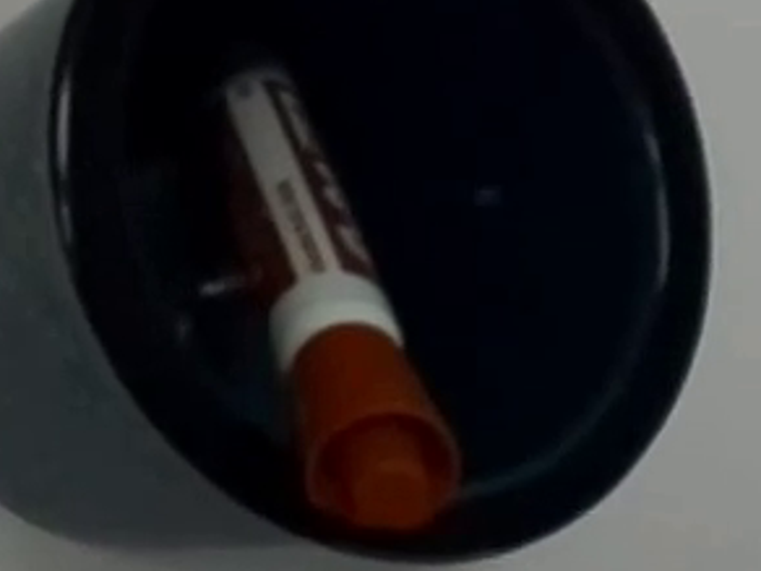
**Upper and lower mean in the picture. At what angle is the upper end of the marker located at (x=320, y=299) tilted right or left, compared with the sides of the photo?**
18 deg left

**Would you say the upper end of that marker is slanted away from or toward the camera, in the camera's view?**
away

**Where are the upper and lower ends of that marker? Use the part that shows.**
(x=244, y=67) and (x=397, y=535)

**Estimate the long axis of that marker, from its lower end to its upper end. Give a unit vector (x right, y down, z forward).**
[-0.21, -0.58, 0.78]

